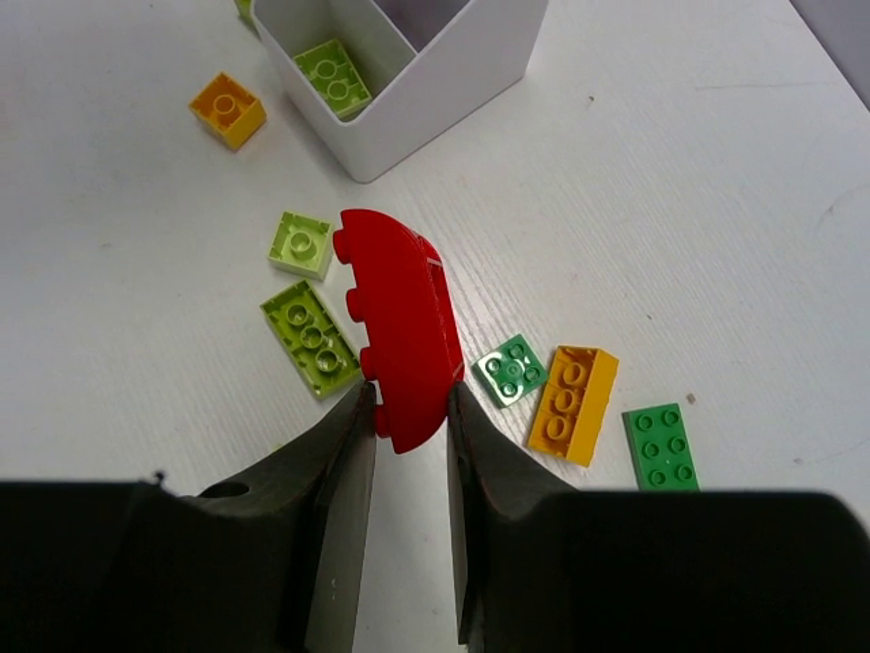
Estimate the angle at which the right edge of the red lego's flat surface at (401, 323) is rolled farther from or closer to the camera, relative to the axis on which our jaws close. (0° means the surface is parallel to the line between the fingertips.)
3 degrees closer.

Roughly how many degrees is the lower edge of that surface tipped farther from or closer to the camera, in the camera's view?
0 degrees.

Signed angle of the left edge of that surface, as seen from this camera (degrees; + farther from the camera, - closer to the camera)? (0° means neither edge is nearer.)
6

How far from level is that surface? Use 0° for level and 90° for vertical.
12 degrees.

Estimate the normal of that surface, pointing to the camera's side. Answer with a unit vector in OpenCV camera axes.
(-0.05, 0.01, -1.00)

